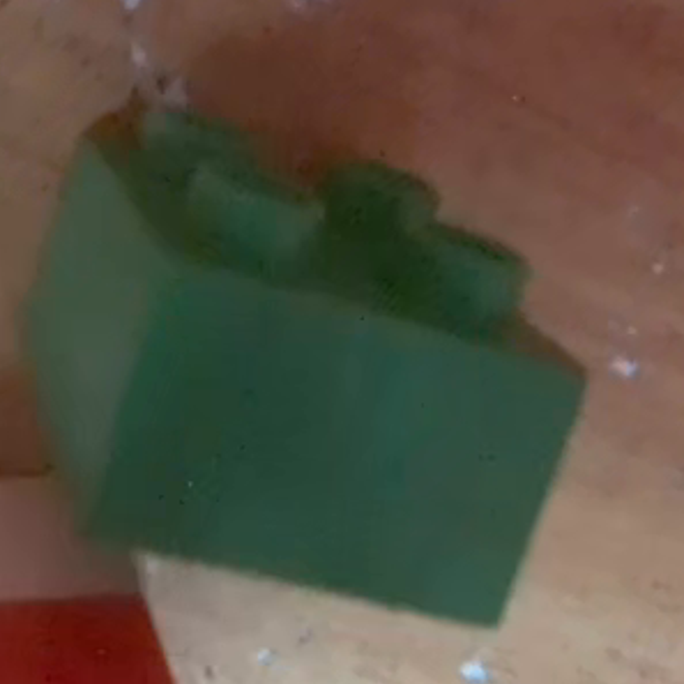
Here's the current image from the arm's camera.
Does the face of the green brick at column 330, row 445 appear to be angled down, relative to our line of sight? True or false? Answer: true
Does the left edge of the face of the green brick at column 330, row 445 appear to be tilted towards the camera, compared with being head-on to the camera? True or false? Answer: true
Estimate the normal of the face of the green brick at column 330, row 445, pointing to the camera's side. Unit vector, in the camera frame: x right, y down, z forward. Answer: (0.31, 0.37, -0.88)
